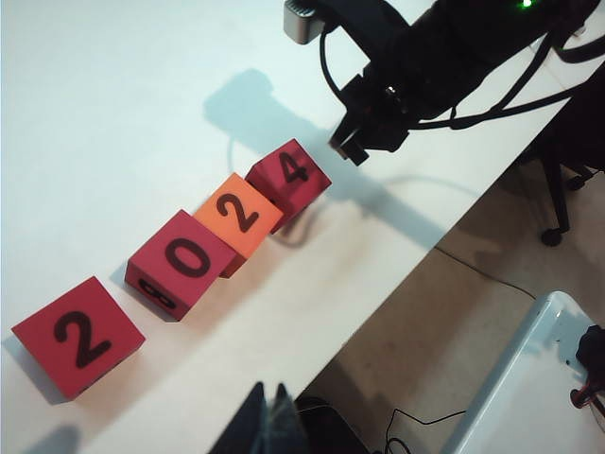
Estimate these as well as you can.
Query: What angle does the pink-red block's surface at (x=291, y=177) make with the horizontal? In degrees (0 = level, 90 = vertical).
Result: 4°
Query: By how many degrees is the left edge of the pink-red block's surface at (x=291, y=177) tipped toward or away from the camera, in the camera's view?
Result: 27° toward the camera
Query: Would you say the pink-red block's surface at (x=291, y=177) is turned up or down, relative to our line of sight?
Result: Up
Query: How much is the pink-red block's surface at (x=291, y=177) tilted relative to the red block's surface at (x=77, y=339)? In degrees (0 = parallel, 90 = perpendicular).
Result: 3°
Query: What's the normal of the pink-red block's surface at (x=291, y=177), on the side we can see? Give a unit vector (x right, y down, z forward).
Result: x=0.44, y=-0.31, z=-0.85
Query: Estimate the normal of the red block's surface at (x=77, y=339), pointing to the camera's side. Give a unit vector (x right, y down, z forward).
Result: x=0.39, y=-0.33, z=-0.86
